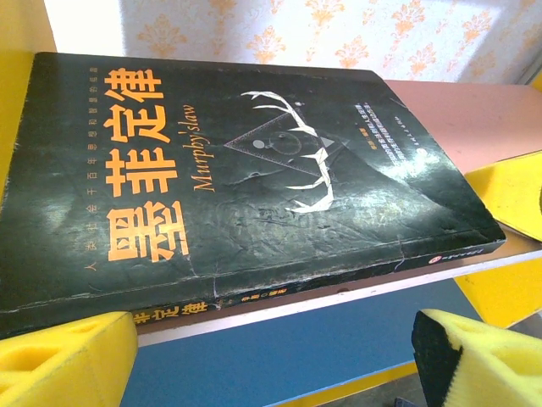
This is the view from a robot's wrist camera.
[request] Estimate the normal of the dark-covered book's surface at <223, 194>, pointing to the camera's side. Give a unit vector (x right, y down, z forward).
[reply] (0.21, -0.62, -0.75)
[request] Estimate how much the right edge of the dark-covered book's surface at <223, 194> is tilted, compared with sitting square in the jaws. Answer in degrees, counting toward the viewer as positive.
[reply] -13
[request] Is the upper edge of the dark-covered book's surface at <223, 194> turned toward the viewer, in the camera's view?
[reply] Nope
